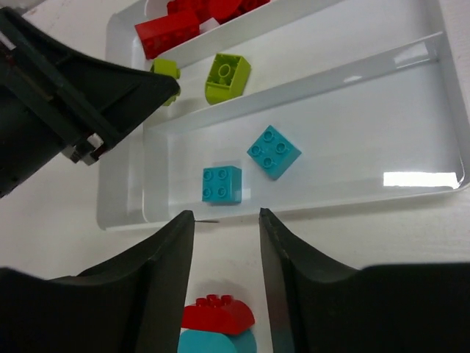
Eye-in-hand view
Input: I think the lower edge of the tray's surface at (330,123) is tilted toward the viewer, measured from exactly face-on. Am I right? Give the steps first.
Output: Normal (right, down, forward): (-0.50, -0.16, -0.85)
Result: Yes.
